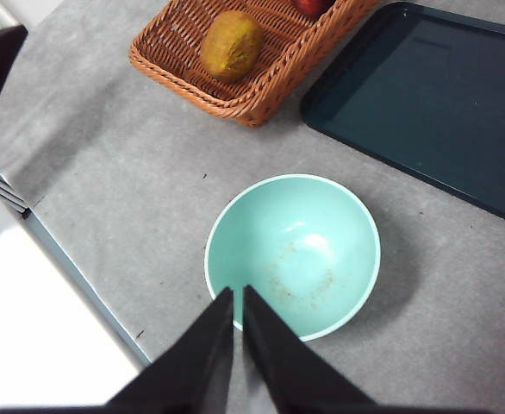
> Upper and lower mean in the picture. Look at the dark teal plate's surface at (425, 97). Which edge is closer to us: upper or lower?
The lower edge.
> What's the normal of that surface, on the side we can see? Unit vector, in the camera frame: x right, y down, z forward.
(-0.31, -0.44, -0.84)
